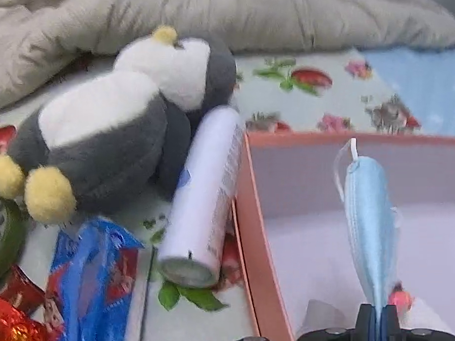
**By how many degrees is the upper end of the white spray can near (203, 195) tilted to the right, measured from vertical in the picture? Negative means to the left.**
14

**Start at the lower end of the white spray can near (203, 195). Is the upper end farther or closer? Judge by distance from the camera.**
Farther.

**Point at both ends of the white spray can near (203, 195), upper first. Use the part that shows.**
(229, 105) and (185, 287)

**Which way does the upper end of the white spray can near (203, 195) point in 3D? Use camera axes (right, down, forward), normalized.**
(0.16, -0.72, 0.67)

